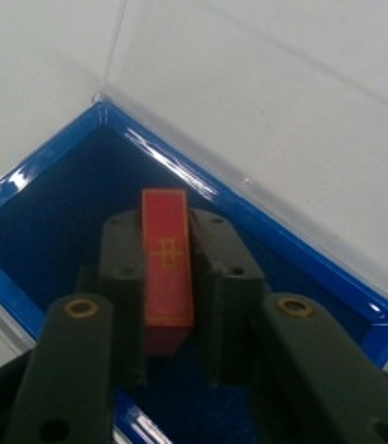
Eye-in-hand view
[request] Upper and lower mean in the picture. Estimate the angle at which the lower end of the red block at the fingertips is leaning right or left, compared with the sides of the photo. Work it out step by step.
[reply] Ends: lower (173, 354); upper (163, 188)
Result: right by 4 degrees
